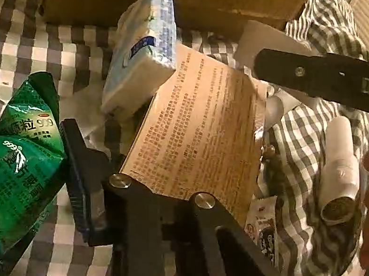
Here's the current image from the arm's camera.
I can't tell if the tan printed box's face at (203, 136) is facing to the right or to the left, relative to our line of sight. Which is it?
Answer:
Right.
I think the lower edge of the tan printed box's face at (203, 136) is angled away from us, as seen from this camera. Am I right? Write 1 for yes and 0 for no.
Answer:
0
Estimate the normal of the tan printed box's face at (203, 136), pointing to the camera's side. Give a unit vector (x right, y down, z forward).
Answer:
x=0.40, y=-0.40, z=-0.82
